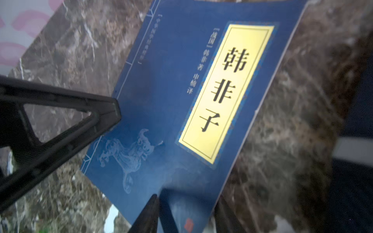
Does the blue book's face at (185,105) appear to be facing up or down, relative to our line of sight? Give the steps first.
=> Normal (right, down, forward): (-0.38, -0.16, -0.91)
Result: up
